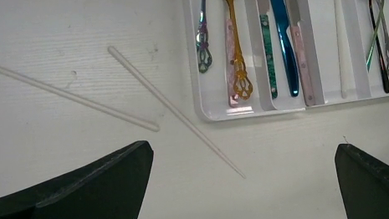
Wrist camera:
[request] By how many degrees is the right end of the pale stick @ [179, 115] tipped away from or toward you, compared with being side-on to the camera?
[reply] 3 deg away from me
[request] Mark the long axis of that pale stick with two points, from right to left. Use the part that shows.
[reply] [245, 177] and [108, 47]
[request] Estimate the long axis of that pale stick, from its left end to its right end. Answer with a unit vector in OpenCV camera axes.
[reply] x=0.71, y=0.70, z=0.07
